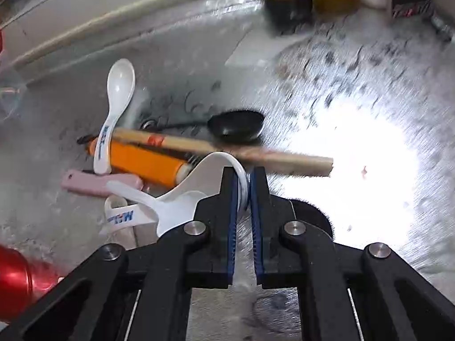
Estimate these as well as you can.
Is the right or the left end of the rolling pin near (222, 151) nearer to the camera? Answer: The right end.
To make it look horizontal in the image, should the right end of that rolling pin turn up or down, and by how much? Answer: Turn it 9 degrees up.
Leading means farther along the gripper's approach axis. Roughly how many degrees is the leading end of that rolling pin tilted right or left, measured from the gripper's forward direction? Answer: 73 degrees left.
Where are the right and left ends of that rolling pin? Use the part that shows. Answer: (332, 166) and (113, 129)
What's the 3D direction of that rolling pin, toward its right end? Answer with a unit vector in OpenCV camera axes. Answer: (0.95, 0.17, -0.27)
